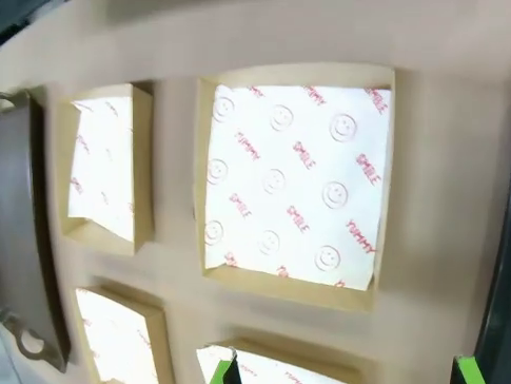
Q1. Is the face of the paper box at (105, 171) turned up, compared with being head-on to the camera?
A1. no

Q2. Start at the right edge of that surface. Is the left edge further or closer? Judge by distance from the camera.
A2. further

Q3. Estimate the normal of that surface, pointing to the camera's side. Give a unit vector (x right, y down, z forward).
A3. (-0.54, 0.13, -0.83)

